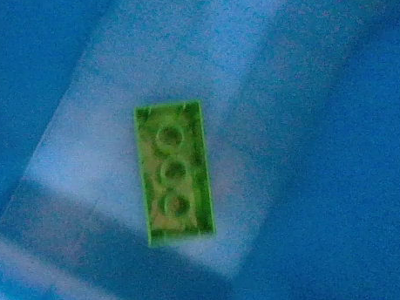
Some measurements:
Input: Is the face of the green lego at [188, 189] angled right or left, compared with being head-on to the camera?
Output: right
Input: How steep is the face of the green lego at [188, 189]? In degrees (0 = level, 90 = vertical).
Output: 2 degrees
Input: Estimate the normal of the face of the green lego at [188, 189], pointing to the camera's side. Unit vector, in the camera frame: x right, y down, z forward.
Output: x=0.18, y=-0.11, z=-0.98
